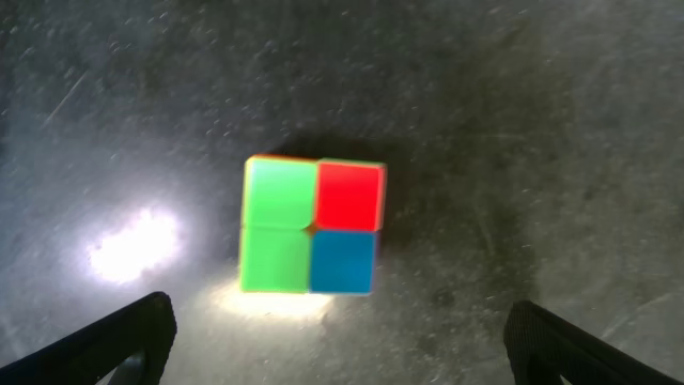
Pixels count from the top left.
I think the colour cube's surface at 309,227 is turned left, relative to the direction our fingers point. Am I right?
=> nope
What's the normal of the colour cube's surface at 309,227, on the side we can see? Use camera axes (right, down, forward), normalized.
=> x=0.13, y=0.05, z=-0.99
